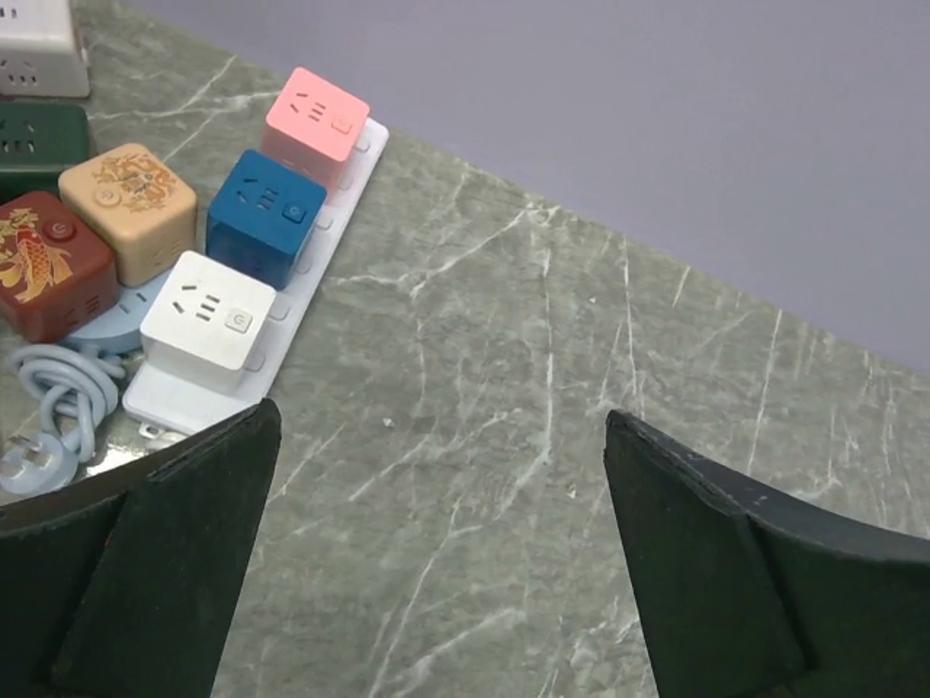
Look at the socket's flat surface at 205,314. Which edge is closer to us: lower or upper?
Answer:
Lower.
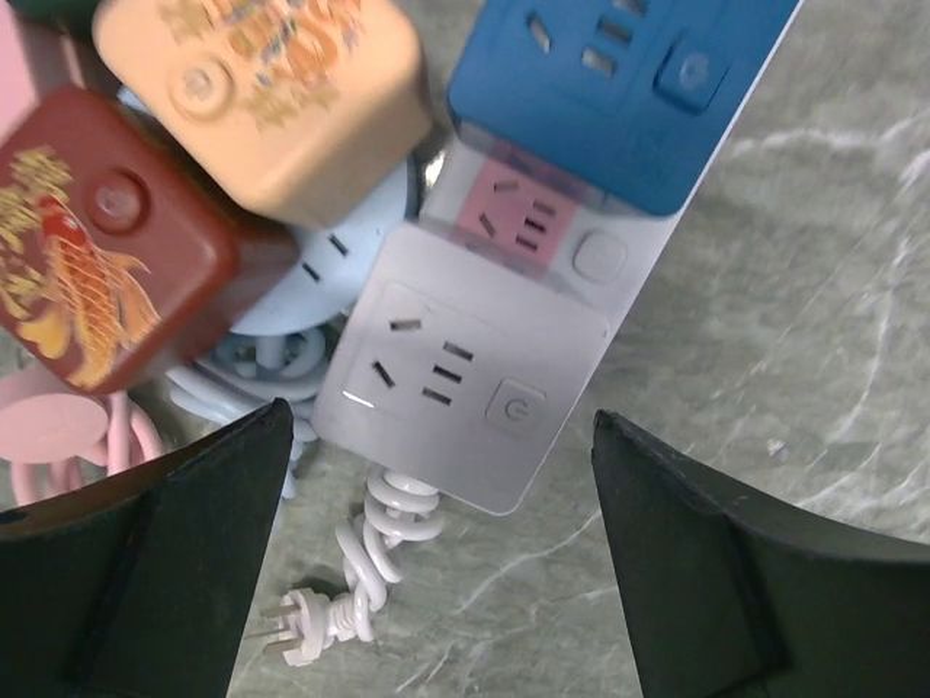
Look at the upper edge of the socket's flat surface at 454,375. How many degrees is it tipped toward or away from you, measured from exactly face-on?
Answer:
Toward by 17°.
